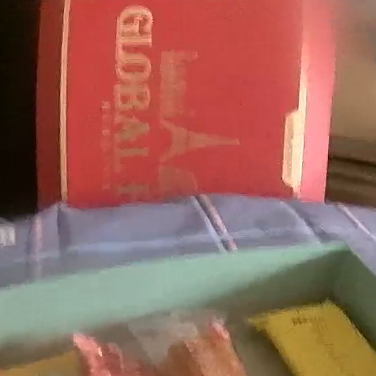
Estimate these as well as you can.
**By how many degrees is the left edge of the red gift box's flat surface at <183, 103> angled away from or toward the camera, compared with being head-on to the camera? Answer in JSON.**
{"direction": "toward", "degrees": 3}

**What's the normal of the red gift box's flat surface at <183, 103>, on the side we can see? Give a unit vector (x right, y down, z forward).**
(0.07, 0.09, -0.99)

